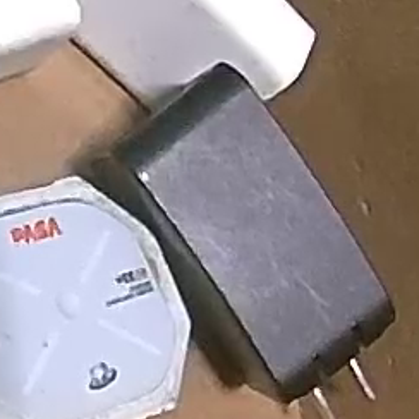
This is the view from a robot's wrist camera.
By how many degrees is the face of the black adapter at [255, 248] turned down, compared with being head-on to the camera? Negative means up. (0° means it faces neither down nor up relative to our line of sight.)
-11
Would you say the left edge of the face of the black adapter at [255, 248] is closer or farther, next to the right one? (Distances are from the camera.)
closer
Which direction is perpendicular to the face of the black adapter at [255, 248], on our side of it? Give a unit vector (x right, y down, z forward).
x=0.43, y=-0.20, z=-0.88
